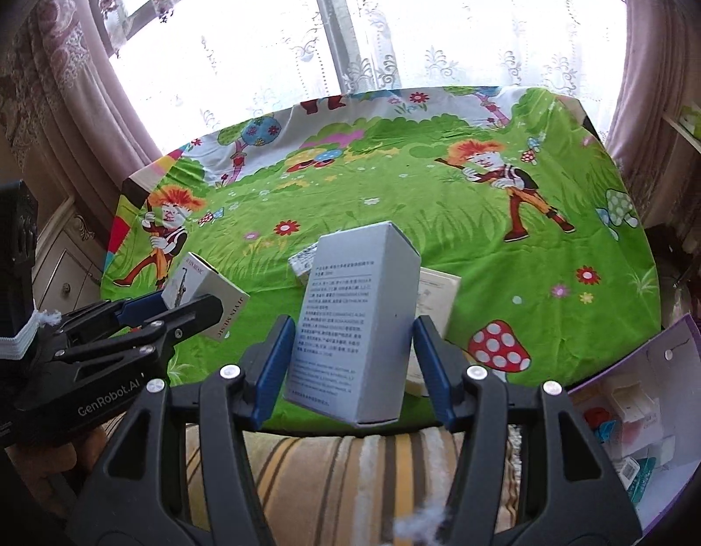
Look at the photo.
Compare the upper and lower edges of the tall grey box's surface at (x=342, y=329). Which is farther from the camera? upper
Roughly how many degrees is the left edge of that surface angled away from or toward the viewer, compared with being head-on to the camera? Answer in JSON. {"direction": "away", "degrees": 33}
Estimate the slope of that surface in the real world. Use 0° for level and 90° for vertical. 21°
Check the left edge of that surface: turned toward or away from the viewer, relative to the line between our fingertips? away
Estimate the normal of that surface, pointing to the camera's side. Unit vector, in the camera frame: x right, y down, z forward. x=-0.51, y=-0.38, z=-0.77
